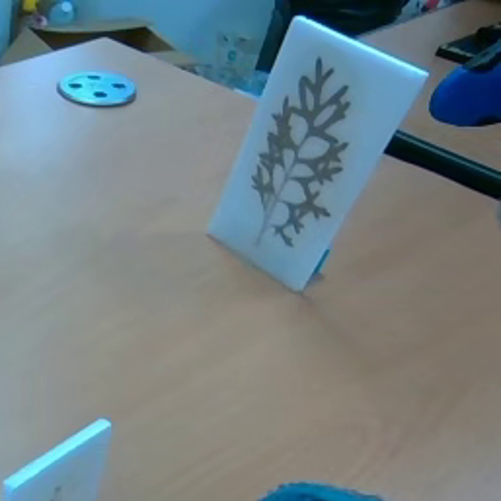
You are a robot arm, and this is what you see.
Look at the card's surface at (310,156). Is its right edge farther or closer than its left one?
closer
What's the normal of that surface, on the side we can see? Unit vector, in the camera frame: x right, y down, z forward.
[-0.51, 0.06, -0.86]
